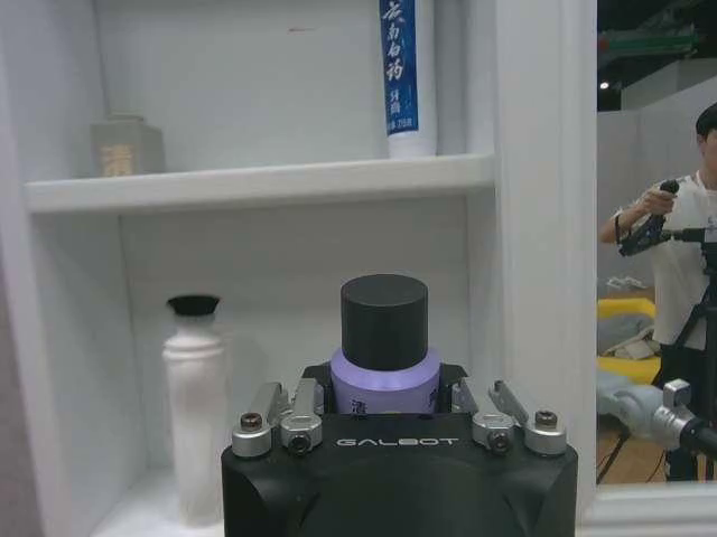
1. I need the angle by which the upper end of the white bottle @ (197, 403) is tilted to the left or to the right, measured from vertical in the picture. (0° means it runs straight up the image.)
1° left
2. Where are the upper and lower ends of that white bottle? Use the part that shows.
(196, 295) and (199, 525)
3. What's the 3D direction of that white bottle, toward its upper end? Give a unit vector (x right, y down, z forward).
(0.01, -1.00, -0.04)
